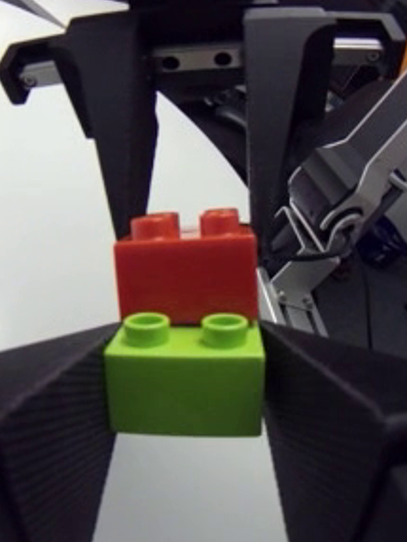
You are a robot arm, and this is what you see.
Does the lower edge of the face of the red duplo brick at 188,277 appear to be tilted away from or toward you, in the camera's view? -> away
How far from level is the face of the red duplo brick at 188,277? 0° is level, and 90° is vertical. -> 71°
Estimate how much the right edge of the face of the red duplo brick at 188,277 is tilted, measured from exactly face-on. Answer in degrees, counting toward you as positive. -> 3
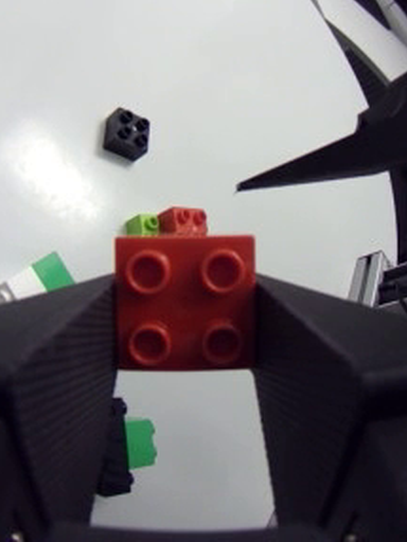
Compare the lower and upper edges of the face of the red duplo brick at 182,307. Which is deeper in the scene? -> lower
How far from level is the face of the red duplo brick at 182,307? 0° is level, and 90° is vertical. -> 45°
